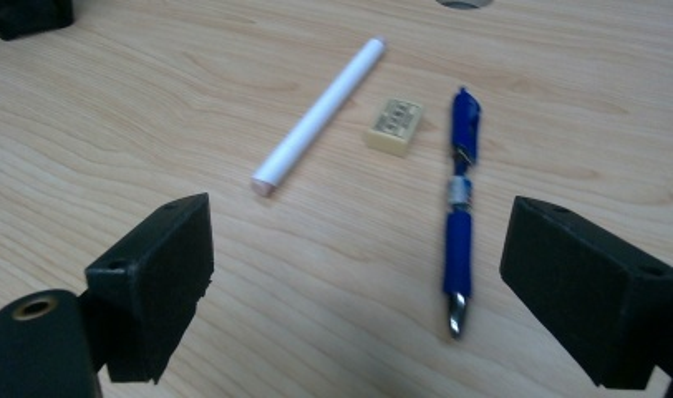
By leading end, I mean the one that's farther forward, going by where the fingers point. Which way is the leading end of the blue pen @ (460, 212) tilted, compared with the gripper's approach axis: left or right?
right
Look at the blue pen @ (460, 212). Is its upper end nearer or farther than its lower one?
farther
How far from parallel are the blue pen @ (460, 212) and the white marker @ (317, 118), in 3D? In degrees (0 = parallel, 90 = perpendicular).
15°
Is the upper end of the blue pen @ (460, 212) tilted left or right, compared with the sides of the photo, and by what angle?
3° right
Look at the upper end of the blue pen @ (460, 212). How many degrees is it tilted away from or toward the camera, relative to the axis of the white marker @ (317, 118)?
2° toward the camera
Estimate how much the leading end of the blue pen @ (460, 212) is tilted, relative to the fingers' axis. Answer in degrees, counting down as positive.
-37
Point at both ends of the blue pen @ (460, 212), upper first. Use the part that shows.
(466, 88) and (453, 337)
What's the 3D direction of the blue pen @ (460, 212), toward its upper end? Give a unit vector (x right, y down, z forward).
(0.23, -0.79, 0.57)
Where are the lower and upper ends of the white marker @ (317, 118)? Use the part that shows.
(255, 192) and (383, 38)
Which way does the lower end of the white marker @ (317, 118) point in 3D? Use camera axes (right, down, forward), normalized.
(-0.47, 0.71, -0.52)
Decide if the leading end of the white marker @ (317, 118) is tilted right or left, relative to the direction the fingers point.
right
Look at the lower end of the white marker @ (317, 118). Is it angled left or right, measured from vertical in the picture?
left
